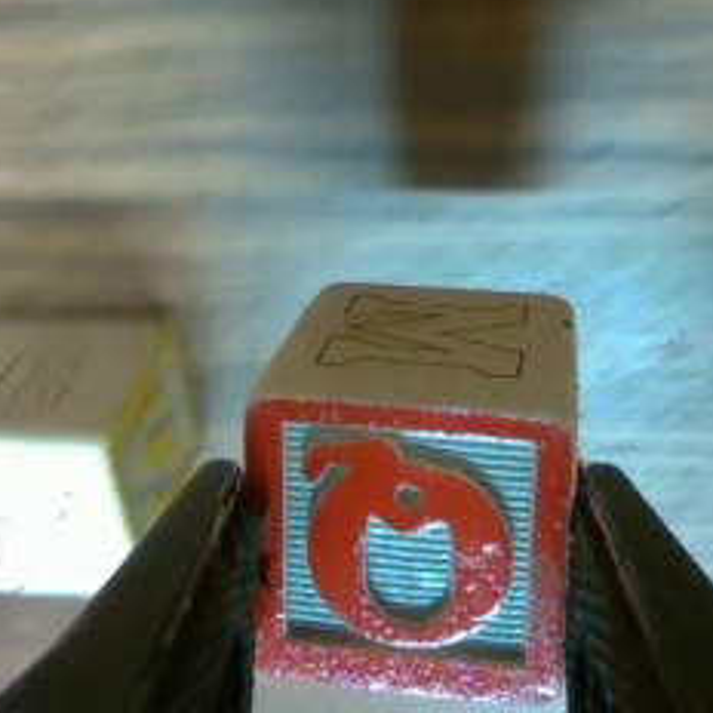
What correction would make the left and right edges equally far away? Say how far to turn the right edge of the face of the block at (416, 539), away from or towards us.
turn it 8 deg away from us
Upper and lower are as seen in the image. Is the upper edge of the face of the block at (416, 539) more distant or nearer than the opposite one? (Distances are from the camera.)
nearer
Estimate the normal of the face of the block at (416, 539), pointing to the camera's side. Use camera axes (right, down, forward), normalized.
x=-0.17, y=0.31, z=-0.94
